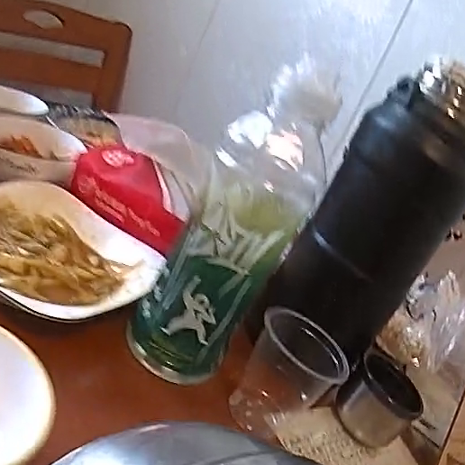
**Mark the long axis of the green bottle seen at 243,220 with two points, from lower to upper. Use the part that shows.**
157,376 and 320,64

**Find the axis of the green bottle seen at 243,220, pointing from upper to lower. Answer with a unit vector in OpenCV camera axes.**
(-0.47, 0.85, 0.25)

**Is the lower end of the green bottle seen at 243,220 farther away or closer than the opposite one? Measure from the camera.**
farther away

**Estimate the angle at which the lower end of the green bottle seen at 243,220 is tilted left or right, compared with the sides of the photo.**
left by 28°

